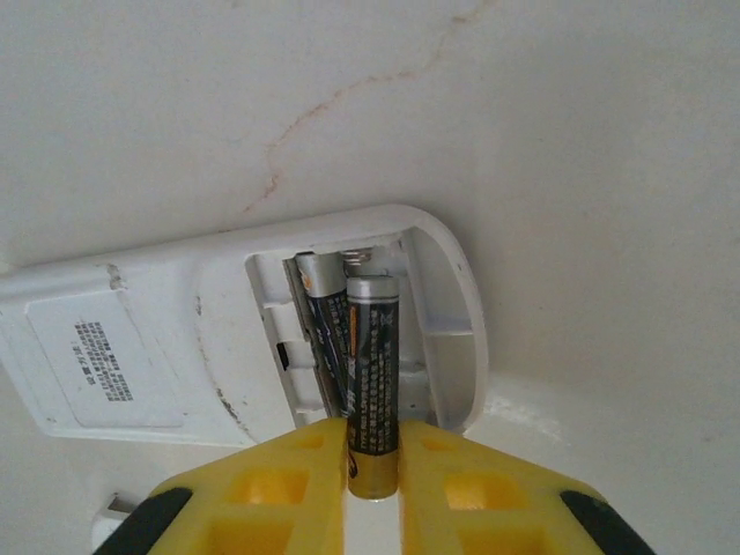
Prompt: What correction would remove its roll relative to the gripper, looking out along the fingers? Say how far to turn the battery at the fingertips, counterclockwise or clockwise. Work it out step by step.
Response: Ends: upper <375, 276>; lower <372, 498>
Axis, lower to upper (right, down, forward): x=0.01, y=-0.99, z=-0.14
Fingers: x=0.01, y=-0.45, z=0.89
Result: turn it counterclockwise by 1 deg

